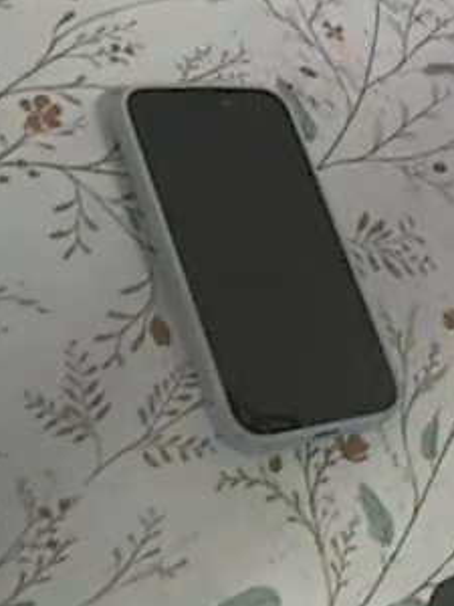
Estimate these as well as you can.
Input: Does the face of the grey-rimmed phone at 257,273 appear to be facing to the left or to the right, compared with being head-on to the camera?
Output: Right
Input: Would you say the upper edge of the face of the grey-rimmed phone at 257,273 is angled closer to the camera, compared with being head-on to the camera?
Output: No
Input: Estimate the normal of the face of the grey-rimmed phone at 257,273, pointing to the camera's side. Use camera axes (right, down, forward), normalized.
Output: (0.38, -0.53, -0.76)
